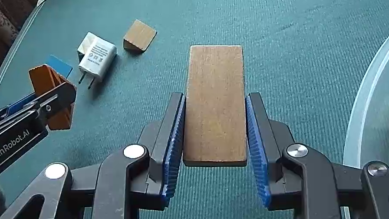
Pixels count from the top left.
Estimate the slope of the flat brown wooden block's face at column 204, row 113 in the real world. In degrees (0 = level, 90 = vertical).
22 degrees.
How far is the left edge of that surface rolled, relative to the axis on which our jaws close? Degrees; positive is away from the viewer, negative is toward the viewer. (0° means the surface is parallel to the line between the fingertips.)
0
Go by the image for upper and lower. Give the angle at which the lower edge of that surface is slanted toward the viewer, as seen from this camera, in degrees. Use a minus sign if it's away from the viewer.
21
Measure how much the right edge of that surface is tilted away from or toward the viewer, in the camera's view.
2 degrees toward the viewer.
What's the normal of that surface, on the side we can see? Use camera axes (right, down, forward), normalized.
(-0.07, -0.36, -0.93)
